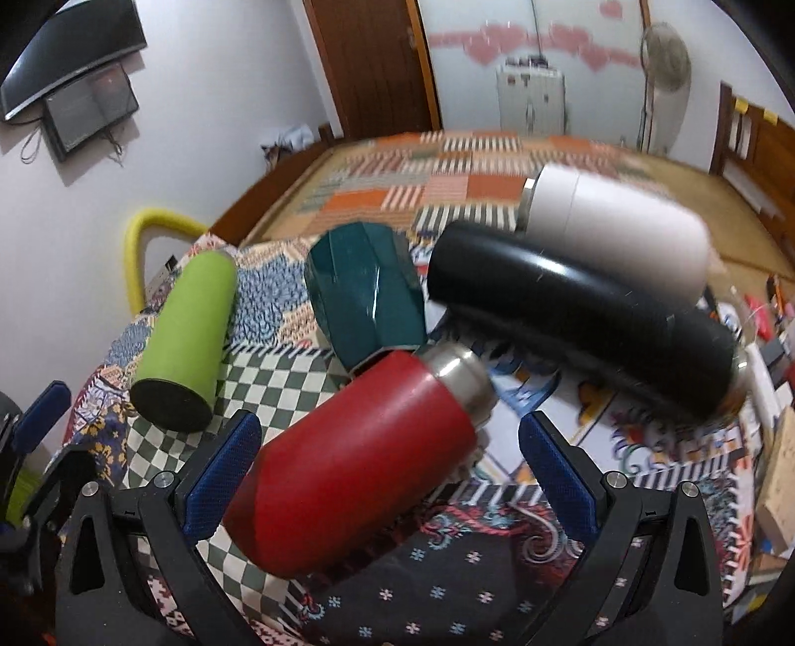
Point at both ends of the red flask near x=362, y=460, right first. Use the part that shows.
x=477, y=357 and x=239, y=548
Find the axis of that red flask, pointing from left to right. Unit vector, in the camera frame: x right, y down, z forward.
[0.75, -0.58, 0.32]
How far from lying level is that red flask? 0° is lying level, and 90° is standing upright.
2°
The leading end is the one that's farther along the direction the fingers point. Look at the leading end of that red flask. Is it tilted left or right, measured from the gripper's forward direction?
Right
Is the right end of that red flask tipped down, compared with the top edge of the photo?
No
